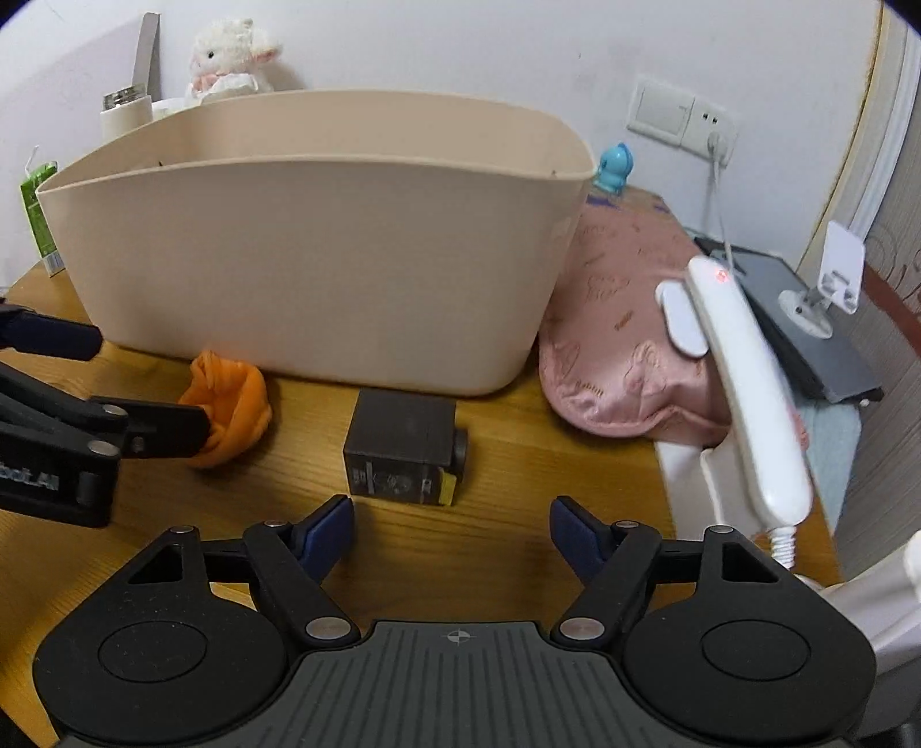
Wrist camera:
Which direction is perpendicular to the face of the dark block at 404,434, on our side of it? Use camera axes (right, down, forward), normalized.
x=0.13, y=-0.70, z=-0.71
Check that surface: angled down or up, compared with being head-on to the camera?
up
